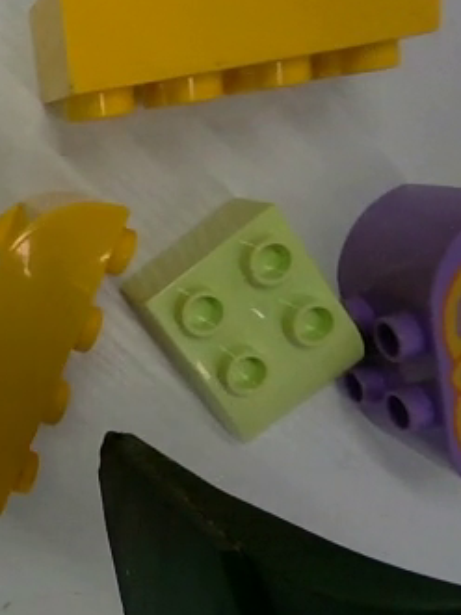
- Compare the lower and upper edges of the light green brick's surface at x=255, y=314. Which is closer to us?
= upper
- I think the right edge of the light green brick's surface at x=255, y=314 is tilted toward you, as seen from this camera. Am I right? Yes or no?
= no
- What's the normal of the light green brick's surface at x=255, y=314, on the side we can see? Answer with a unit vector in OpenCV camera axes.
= (0.39, 0.21, -0.90)
